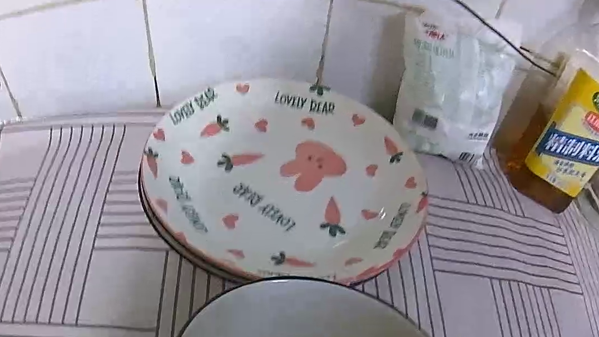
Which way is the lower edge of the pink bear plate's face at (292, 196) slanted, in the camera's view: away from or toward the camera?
Toward.
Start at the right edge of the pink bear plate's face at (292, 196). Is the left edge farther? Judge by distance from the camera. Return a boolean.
False
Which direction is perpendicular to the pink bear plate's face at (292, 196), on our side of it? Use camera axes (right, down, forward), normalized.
x=0.15, y=-0.70, z=-0.70
